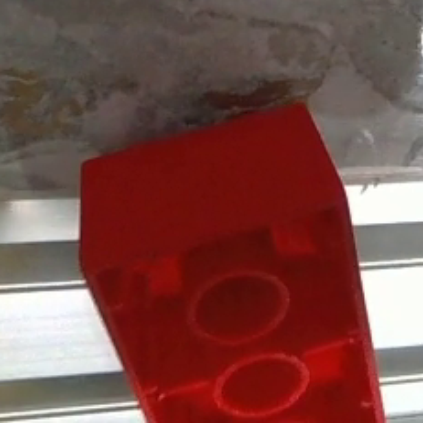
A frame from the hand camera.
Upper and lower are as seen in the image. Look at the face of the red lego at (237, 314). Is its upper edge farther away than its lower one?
no
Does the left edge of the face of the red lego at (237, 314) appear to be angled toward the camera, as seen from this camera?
yes
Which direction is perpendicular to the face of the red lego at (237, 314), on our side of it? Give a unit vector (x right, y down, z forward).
(0.16, 0.65, -0.75)
